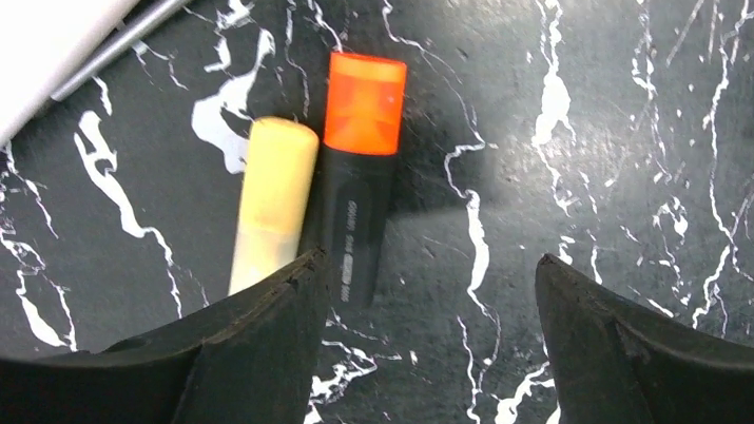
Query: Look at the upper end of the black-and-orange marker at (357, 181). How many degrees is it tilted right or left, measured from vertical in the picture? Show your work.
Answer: Ends: upper (365, 55); lower (349, 305)
Result: 4 degrees right
